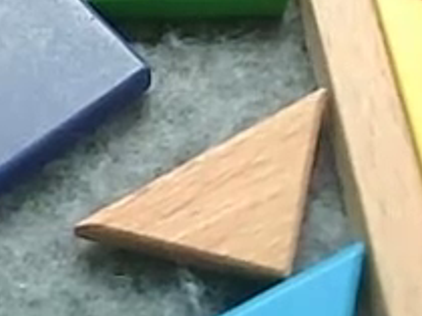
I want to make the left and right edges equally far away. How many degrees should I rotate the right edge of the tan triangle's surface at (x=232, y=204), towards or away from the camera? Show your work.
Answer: Normal (right, down, forward): (0.09, -0.38, -0.92)
Result: turn it 7 deg towards the camera
